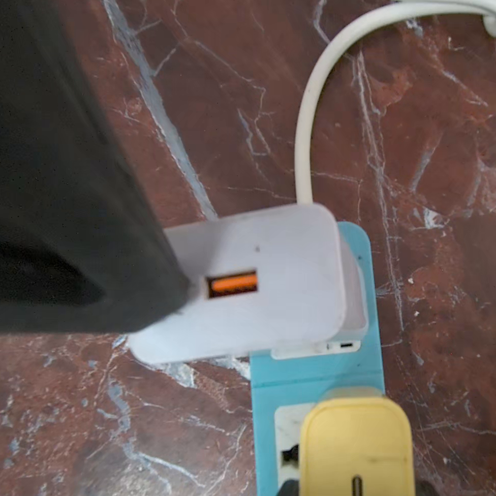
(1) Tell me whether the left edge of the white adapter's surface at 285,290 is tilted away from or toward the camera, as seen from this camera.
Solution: away from the camera
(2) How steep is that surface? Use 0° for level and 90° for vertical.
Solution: 15 degrees
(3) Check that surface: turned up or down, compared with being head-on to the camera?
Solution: up
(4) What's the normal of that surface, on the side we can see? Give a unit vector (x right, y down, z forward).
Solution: x=-0.38, y=-0.24, z=-0.89
